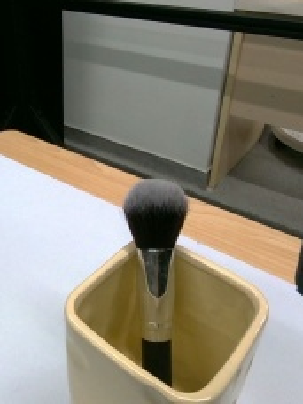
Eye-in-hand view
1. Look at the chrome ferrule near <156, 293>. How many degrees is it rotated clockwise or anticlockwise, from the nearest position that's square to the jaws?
anticlockwise by 1 degree
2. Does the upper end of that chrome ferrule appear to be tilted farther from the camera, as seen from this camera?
no
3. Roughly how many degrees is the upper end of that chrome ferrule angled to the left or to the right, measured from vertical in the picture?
0 degrees
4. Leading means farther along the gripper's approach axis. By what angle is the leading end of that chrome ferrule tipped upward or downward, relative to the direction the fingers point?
up by 75 degrees
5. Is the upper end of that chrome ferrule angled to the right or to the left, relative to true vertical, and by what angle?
left by 8 degrees
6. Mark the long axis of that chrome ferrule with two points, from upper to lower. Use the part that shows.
<156, 248> and <156, 341>
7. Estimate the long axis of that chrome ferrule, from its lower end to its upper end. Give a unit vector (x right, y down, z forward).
[-0.01, -1.00, -0.09]
